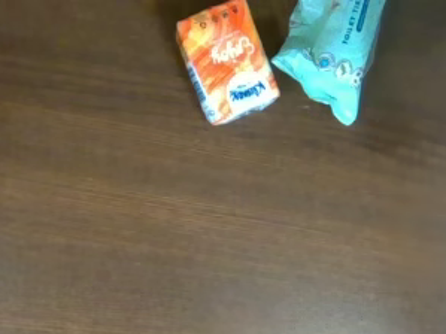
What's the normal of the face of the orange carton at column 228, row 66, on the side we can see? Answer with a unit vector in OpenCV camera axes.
(0.14, 0.09, -0.99)

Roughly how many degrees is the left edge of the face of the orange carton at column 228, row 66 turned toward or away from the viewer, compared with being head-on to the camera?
Toward by 9°.

